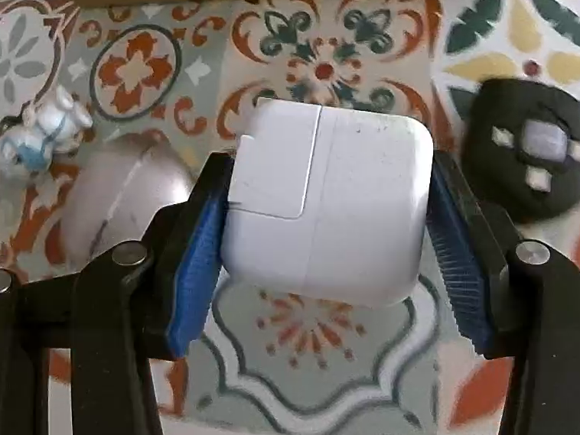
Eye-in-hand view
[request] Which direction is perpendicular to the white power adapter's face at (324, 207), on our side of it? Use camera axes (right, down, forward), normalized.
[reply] x=-0.09, y=-0.07, z=-0.99
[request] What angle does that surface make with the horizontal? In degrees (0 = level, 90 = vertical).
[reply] 9°
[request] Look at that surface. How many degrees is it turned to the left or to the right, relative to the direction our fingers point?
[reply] To the left by 1°
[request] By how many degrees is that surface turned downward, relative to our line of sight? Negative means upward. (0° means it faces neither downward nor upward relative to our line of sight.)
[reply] -5
